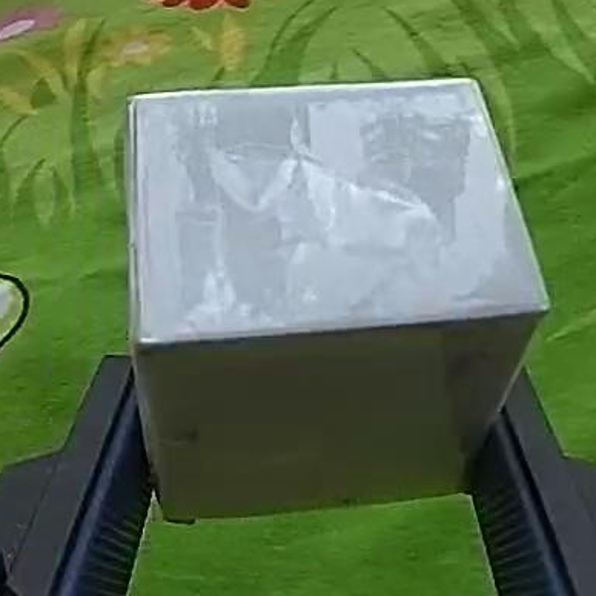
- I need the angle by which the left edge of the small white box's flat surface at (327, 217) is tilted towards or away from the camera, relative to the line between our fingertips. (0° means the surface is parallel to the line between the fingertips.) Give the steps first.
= Normal (right, down, forward): [0.05, -0.53, -0.85]
Line between the fingertips: [1.00, 0.00, 0.01]
Result: Towards the camera by 2 degrees.
